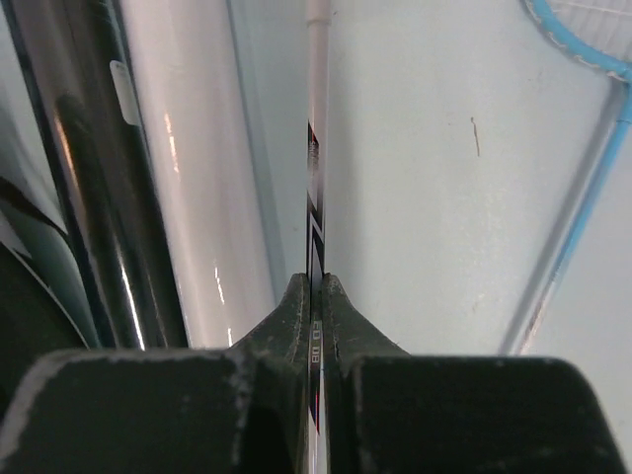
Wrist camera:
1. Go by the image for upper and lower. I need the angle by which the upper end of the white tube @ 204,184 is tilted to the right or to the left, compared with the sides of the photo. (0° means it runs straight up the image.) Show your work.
Ends: upper 171,0; lower 234,344
Result: Left by 10°
